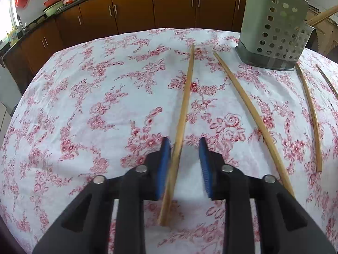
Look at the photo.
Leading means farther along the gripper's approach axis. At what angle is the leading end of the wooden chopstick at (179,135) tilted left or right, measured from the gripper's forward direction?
right by 10°
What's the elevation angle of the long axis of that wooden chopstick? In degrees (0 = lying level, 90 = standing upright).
0°
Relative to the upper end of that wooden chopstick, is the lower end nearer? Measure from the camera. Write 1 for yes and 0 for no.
1
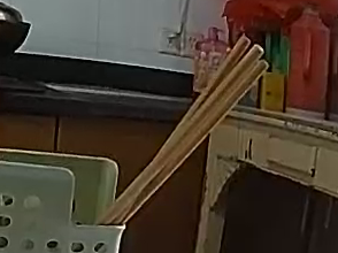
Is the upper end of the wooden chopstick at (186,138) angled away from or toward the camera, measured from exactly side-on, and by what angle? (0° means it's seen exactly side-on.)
toward by 4°
